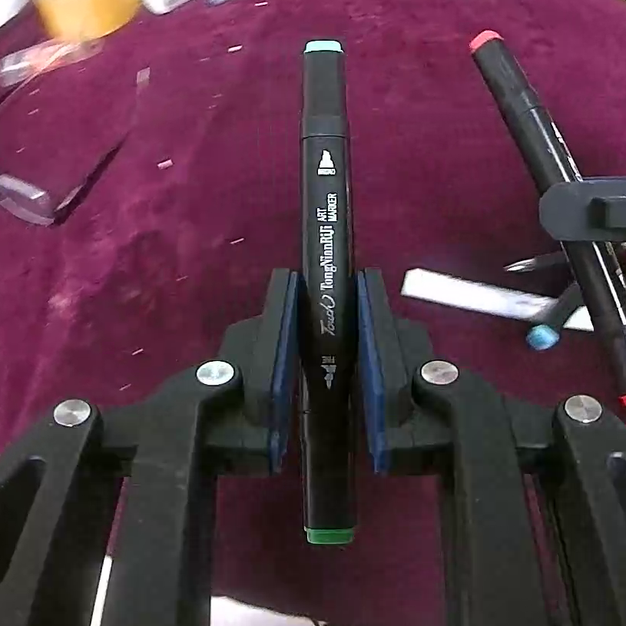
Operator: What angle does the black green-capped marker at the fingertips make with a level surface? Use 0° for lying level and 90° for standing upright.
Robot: 13°
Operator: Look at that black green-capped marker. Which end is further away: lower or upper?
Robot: upper
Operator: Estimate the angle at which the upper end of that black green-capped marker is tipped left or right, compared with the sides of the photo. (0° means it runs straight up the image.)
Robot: 1° left
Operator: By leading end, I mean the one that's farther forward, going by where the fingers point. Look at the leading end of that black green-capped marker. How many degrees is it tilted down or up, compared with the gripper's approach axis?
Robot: 51° up
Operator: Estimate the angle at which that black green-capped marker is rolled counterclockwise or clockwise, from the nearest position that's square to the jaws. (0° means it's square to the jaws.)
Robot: 1° counterclockwise
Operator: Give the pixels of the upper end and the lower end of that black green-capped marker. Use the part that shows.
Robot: (323, 40) and (331, 545)
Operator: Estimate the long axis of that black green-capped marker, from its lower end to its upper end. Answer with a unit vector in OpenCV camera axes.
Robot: (-0.01, -1.00, 0.09)
